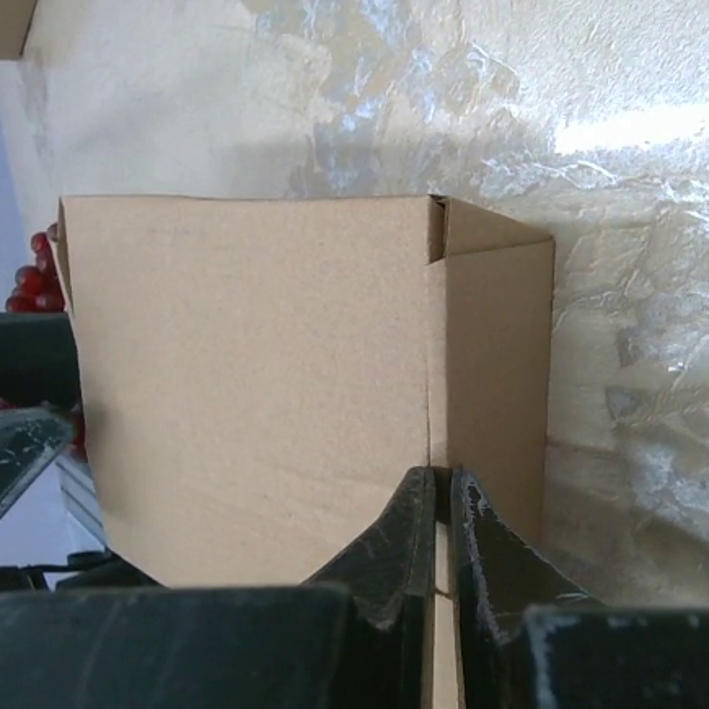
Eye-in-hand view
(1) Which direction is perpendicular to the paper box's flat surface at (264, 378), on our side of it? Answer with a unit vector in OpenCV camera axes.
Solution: x=-0.73, y=0.15, z=-0.67
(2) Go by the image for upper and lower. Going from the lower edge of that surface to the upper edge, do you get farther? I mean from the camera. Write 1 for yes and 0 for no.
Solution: 0
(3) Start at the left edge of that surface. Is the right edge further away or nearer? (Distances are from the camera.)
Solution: nearer
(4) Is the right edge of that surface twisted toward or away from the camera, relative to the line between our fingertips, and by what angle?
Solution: toward by 38 degrees
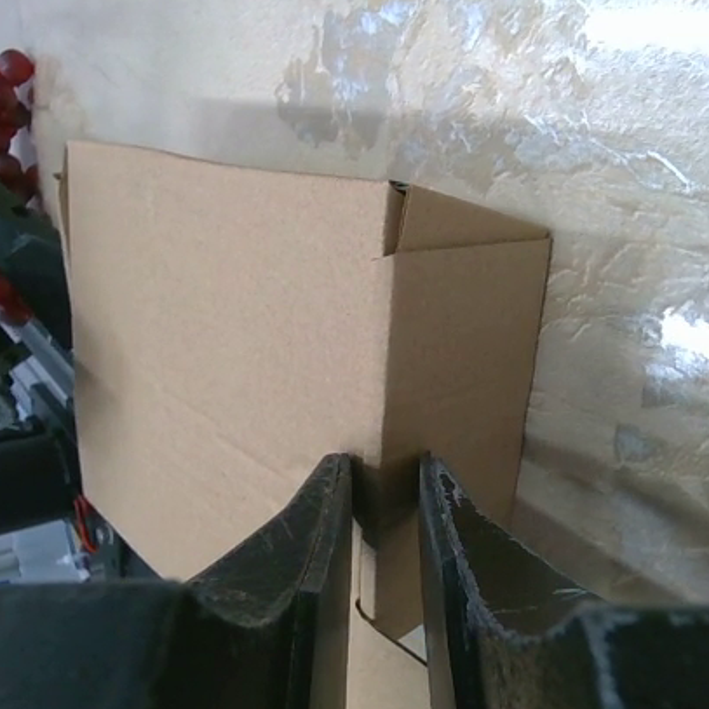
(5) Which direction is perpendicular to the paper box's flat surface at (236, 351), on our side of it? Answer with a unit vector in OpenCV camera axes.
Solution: x=-0.77, y=0.13, z=-0.62
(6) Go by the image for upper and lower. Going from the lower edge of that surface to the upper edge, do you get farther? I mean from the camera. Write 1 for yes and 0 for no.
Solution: 0
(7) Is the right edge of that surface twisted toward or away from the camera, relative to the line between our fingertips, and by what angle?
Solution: toward by 47 degrees
